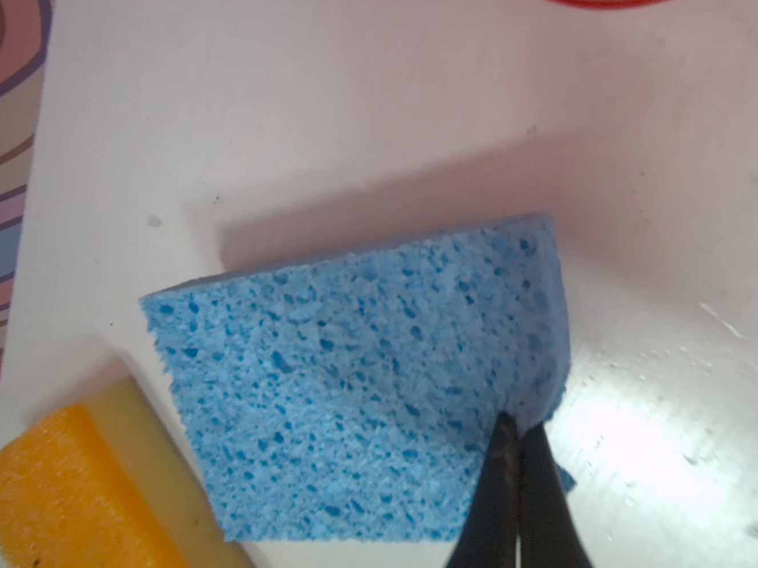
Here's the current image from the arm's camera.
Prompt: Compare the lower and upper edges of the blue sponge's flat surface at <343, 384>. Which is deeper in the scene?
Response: Lower

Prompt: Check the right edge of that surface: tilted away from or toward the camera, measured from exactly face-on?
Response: Toward

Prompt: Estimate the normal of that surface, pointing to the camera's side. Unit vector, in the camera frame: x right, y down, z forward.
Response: x=-0.48, y=0.31, z=-0.82

